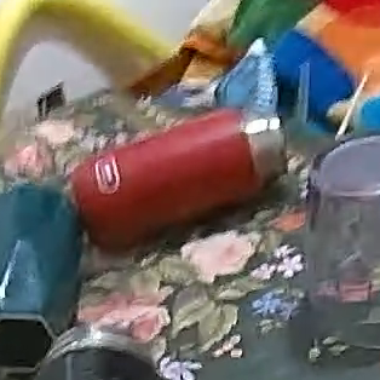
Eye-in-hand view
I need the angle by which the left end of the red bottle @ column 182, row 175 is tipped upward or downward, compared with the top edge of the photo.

Down by 23 degrees.

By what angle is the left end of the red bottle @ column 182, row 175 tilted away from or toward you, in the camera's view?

Toward by 2 degrees.

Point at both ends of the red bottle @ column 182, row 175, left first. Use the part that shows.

column 81, row 221 and column 284, row 133

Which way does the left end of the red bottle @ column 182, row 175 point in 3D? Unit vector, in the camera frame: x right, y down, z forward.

(-0.92, 0.38, -0.04)

